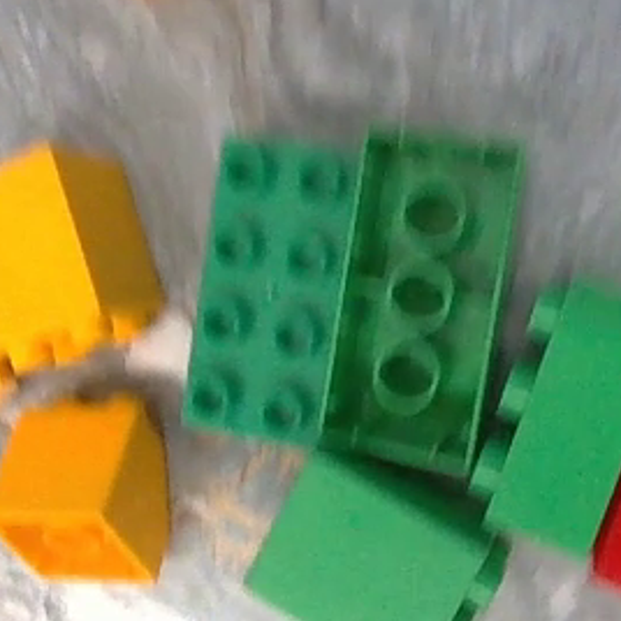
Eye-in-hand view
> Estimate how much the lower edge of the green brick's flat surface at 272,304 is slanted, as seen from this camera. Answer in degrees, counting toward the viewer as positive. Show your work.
Normal (right, down, forward): [-0.33, 0.03, -0.94]
Result: -2
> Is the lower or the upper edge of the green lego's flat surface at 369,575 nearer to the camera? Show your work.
Normal (right, down, forward): [-0.28, 0.09, -0.96]
Result: The upper edge.
